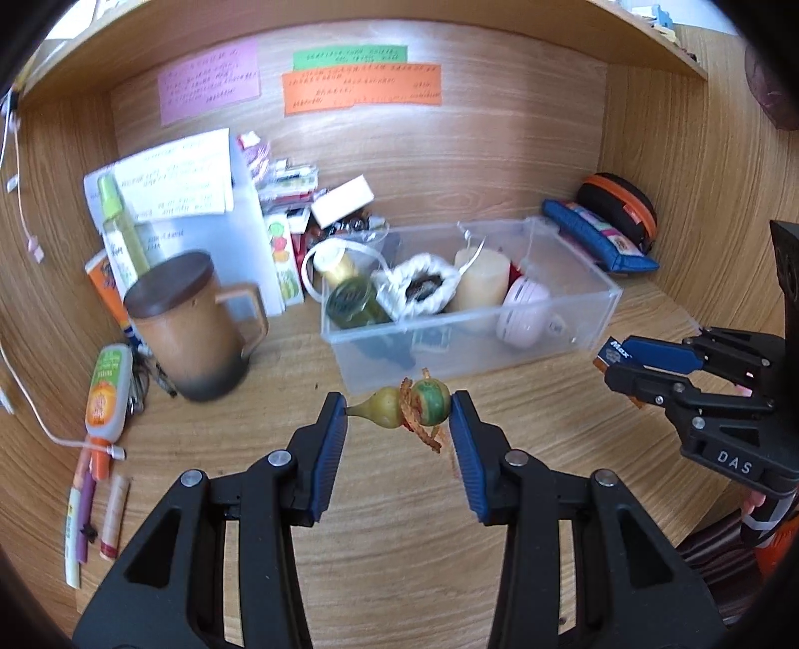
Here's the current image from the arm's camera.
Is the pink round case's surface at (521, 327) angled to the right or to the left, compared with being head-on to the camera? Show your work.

Normal (right, down, forward): [0.18, 0.71, -0.68]
Result: Right

